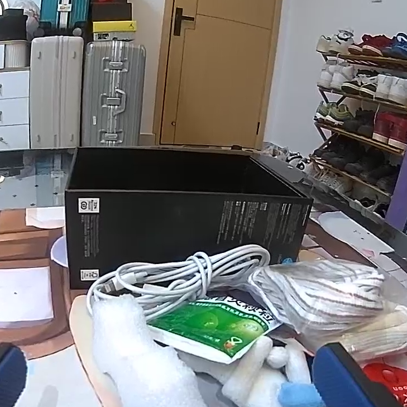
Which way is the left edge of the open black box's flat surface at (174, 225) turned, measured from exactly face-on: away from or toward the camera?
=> Toward.
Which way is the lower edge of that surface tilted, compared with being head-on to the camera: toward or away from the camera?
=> Away.
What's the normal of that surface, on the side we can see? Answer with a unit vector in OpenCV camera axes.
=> (0.28, 0.36, -0.89)
